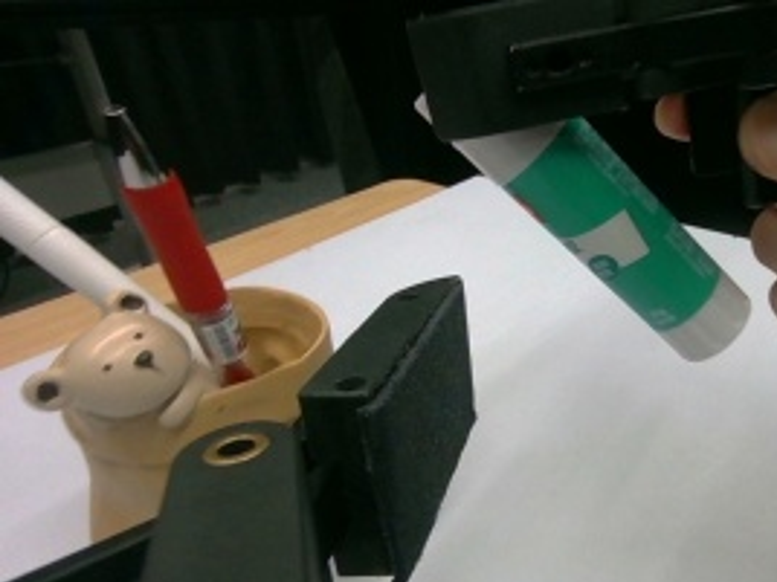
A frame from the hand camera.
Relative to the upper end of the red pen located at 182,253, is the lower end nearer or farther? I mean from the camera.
Farther
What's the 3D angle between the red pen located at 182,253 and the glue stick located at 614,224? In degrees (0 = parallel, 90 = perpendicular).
48°
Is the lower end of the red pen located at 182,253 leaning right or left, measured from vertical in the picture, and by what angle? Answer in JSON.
{"direction": "right", "degrees": 26}
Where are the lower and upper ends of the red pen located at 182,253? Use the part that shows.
245,380 and 110,106
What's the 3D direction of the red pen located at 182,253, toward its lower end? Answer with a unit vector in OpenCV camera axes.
x=0.15, y=0.76, z=0.63
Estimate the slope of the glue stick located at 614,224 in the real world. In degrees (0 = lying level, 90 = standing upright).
43°
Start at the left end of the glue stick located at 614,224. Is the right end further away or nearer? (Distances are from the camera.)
Further away
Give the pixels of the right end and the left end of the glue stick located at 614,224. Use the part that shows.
734,337 and 485,104
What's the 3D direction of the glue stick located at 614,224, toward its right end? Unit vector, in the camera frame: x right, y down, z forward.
x=0.80, y=0.58, z=0.17
